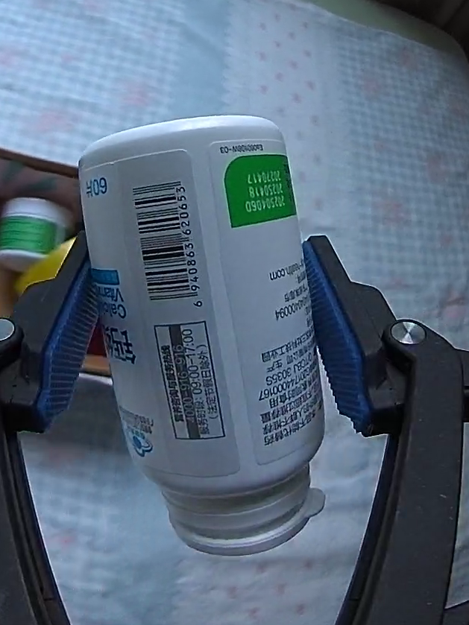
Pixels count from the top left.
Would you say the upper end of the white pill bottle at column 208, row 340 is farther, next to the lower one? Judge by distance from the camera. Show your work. Ends: upper column 174, row 120; lower column 247, row 553
Axis, lower to upper (right, down, forward): [-0.15, -0.96, -0.24]
Result: no
